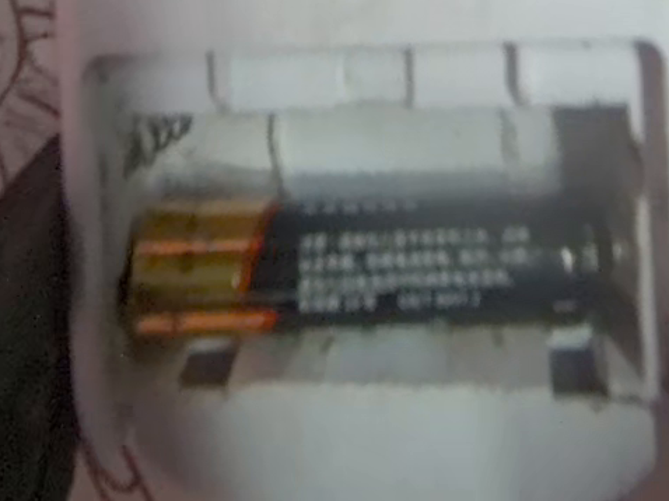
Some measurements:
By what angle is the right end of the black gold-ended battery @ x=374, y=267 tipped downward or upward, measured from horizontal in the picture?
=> Up by 1°.
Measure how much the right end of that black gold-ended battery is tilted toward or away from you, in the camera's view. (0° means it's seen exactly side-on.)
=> Toward by 5°.
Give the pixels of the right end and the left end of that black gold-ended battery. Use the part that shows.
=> x=618, y=262 and x=124, y=272
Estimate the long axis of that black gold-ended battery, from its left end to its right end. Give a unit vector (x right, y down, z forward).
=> (0.99, 0.01, -0.12)
